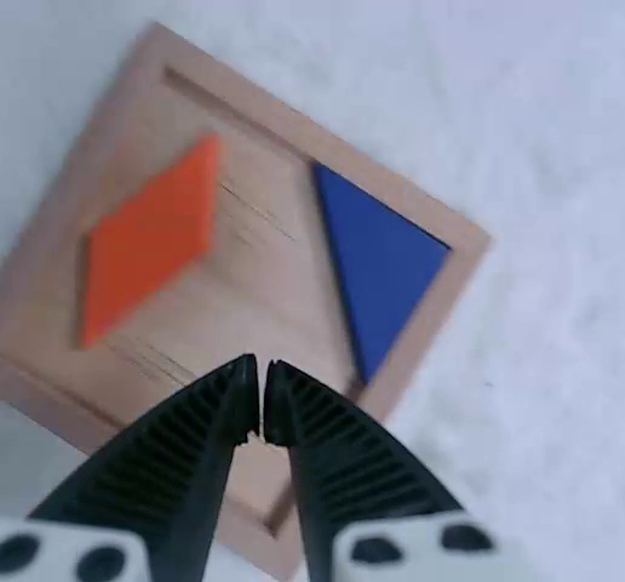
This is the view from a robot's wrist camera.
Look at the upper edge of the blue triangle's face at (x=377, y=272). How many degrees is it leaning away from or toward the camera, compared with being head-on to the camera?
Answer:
0 degrees
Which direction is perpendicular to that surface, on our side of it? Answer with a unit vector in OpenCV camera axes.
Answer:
(-0.03, 0.04, -1.00)
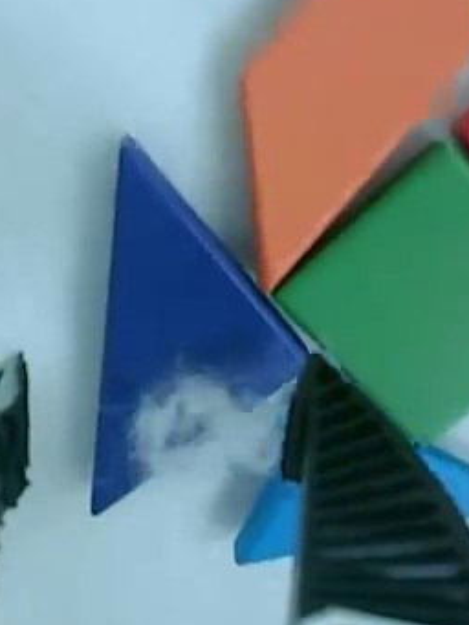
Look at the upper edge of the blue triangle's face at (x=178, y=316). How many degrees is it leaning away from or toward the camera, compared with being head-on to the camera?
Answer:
toward by 22 degrees
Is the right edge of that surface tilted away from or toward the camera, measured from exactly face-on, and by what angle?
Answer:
away by 1 degree
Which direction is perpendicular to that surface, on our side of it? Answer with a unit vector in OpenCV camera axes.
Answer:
(0.08, 0.38, -0.92)
